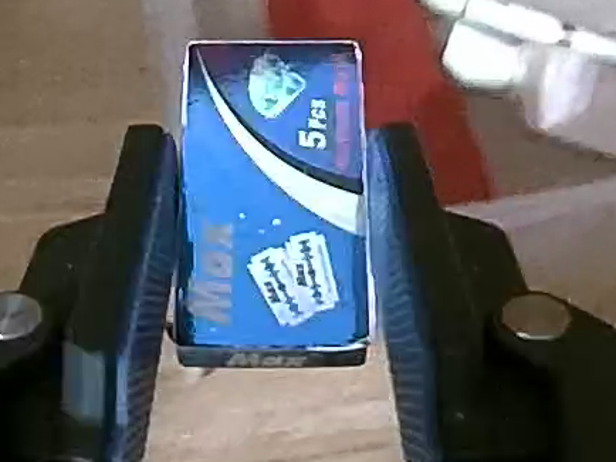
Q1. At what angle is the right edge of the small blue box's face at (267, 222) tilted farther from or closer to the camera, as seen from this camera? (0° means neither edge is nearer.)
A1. closer to the camera by 5 degrees

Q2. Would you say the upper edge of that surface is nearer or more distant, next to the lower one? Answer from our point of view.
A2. more distant

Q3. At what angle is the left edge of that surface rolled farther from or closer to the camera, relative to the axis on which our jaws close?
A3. farther from the camera by 6 degrees

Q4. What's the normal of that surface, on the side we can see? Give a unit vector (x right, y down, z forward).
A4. (-0.05, -0.29, -0.96)

